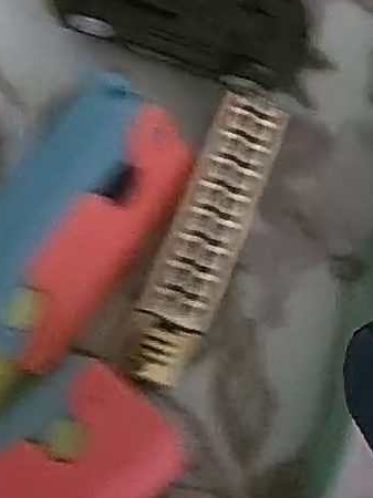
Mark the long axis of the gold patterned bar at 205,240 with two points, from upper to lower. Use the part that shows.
262,94 and 142,383
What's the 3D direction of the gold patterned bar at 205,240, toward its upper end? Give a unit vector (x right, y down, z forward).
[0.38, -0.91, 0.15]
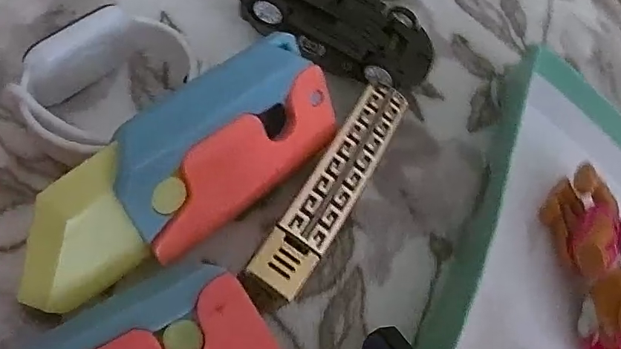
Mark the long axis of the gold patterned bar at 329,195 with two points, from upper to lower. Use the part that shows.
392,86 and 259,300
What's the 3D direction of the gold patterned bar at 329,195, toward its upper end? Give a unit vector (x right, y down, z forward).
[0.49, -0.73, 0.48]
